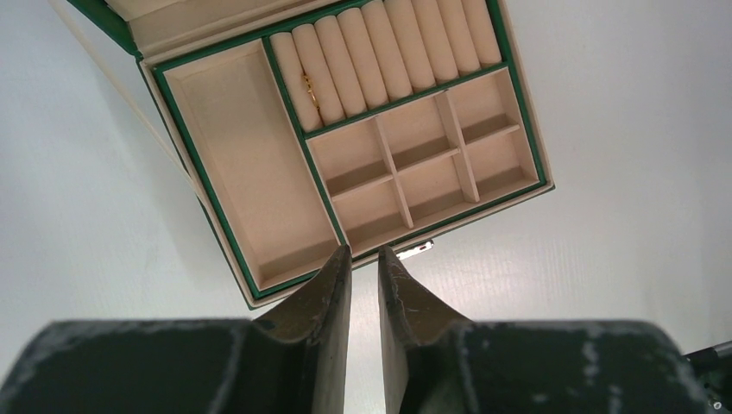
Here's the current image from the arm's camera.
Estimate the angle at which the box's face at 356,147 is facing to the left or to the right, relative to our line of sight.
Right by 6 degrees
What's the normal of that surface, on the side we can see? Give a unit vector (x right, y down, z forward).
x=0.13, y=0.21, z=-0.97
